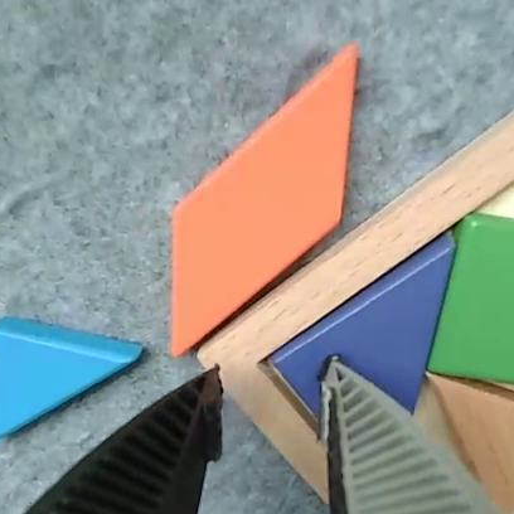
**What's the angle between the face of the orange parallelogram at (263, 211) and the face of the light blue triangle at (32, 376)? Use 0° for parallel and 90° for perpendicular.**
0 deg

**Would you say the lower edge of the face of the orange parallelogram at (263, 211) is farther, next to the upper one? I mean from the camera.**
yes

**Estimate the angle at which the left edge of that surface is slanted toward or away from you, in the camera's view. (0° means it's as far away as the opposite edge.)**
away by 2 deg

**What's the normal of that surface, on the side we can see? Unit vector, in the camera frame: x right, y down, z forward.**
[-0.04, 0.24, -0.97]

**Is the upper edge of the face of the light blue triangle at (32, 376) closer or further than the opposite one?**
closer

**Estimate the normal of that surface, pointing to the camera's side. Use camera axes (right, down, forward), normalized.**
[-0.04, 0.25, -0.97]

